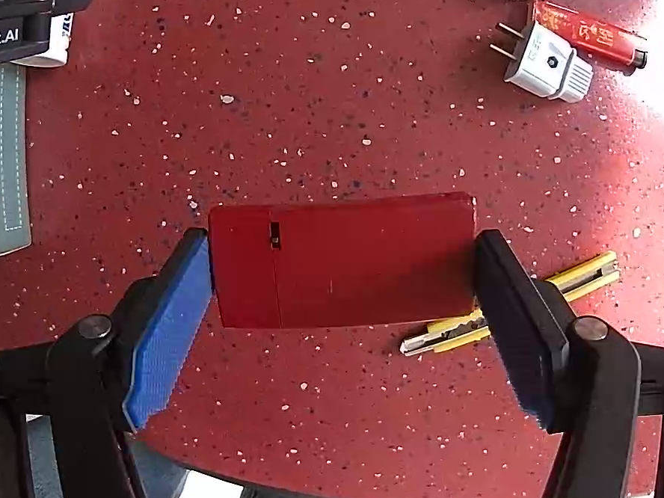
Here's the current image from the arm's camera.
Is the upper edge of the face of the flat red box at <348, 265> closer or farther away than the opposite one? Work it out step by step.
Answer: Normal (right, down, forward): (-0.01, 0.30, -0.96)
Result: closer
